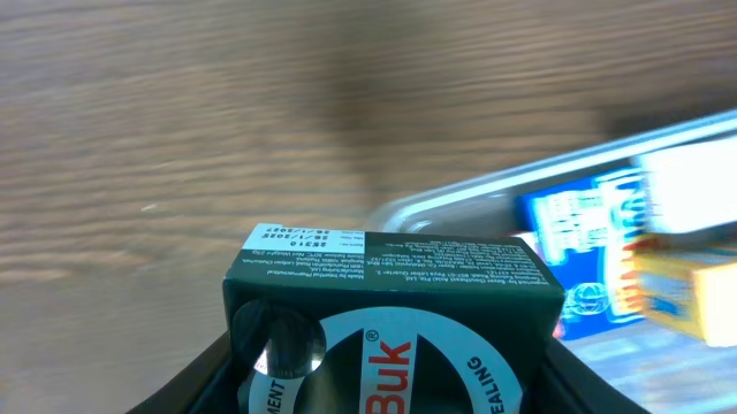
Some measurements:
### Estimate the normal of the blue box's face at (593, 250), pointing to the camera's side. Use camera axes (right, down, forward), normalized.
(0.01, -0.03, -1.00)

